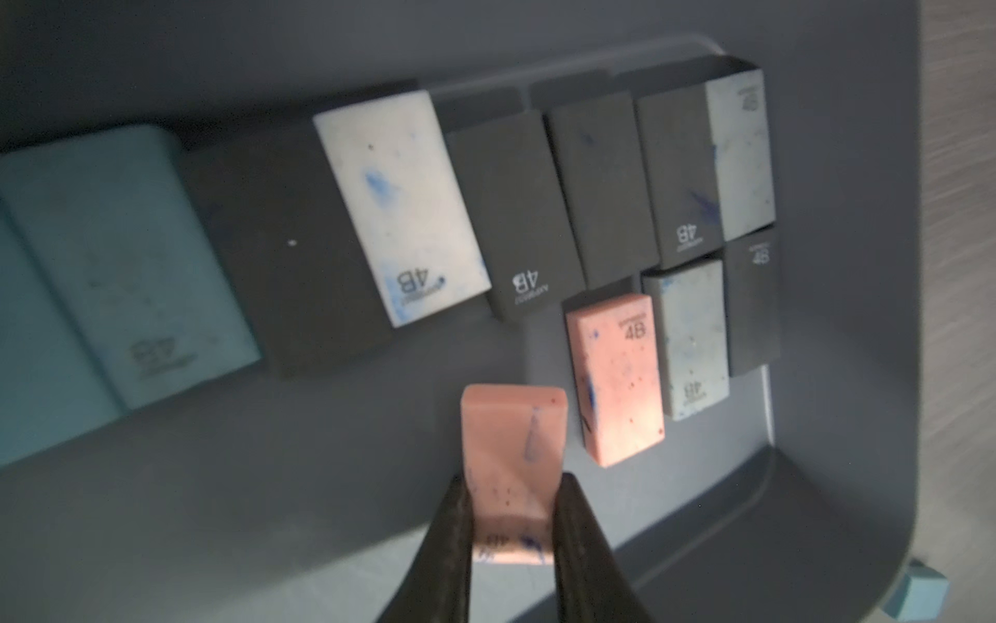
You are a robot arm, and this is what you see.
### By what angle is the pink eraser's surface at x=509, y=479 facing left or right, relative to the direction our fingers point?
Left by 3°

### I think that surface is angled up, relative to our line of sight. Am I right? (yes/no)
No

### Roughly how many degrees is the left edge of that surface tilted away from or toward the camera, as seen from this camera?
Away from the camera by 3°

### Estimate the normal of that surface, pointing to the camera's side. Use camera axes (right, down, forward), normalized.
x=-0.07, y=0.20, z=-0.98

